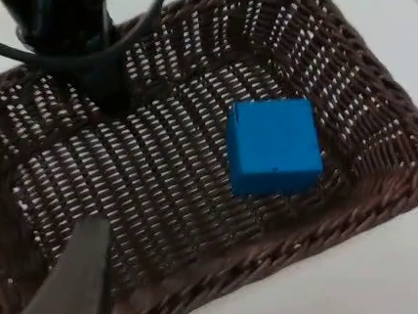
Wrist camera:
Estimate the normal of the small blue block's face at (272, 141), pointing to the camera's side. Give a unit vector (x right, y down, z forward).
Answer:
x=0.04, y=-0.44, z=-0.90
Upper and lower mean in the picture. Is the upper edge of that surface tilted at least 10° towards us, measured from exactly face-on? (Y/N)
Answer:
N
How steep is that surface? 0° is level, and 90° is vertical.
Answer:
11°
